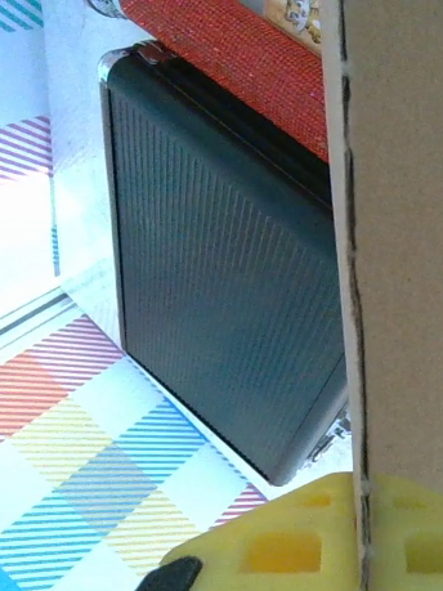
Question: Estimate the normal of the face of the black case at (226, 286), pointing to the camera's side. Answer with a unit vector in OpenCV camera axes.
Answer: x=-0.70, y=0.53, z=-0.48

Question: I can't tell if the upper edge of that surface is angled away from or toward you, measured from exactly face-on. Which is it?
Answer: toward

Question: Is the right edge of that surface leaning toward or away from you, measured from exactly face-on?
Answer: toward

